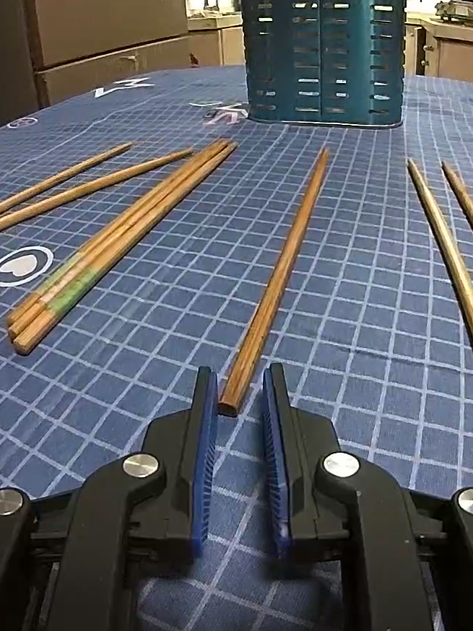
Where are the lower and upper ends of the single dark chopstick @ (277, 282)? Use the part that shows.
(223, 415) and (328, 148)
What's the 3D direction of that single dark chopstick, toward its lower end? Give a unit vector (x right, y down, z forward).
x=-0.29, y=0.61, z=-0.74
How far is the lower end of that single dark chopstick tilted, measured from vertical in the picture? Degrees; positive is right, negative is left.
-21
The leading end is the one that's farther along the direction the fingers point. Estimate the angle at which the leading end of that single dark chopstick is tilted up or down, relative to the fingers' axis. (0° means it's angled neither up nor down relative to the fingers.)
Up by 18°
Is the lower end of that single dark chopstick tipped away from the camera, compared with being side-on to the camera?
No
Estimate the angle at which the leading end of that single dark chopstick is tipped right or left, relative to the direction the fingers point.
Right by 18°
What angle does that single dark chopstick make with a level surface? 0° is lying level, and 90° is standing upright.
0°
